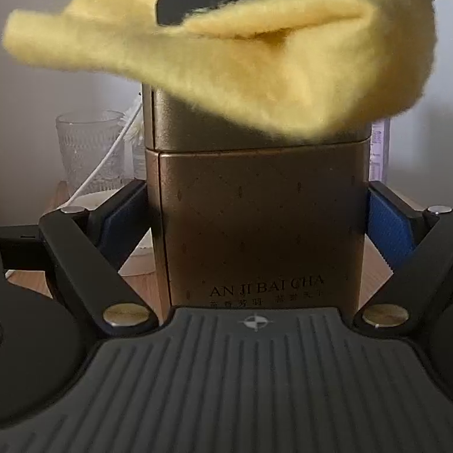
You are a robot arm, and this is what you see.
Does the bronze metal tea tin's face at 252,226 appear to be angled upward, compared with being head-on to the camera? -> No
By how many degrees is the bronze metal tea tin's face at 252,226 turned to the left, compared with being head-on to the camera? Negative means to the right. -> -5
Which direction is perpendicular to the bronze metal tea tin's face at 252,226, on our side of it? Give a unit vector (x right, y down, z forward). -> [0.03, 0.38, -0.93]
